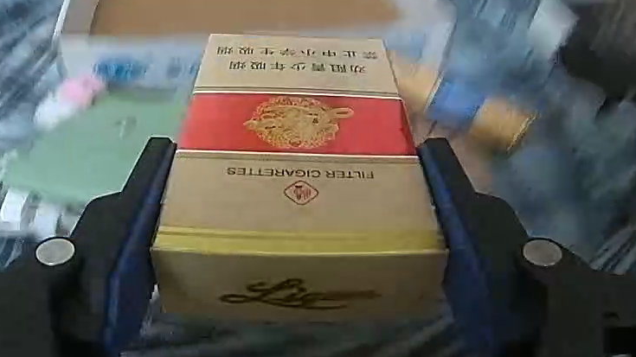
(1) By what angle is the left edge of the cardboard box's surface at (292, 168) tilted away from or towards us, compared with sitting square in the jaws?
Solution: towards by 1°
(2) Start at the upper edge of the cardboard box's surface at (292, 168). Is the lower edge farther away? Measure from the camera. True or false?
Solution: false
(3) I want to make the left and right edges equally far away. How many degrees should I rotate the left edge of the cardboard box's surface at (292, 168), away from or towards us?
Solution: turn it away from us by 3°
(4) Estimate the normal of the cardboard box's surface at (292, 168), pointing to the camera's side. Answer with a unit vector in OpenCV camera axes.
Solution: (0.06, -0.73, -0.68)
